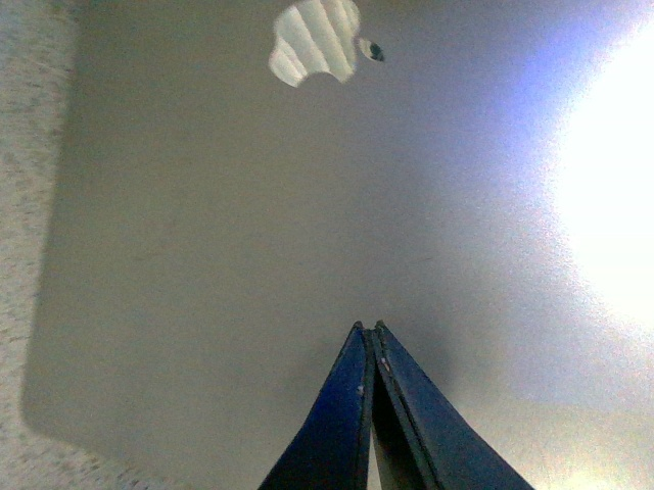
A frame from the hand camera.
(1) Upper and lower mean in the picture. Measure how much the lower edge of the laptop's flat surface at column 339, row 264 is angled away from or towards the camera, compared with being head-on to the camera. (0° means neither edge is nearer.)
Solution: 2° towards
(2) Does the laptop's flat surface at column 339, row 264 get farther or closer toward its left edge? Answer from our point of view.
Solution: farther
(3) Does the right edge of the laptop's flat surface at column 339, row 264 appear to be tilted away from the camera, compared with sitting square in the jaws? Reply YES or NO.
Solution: NO
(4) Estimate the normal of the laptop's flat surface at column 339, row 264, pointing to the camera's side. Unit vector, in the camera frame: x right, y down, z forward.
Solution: [-0.42, -0.07, -0.90]
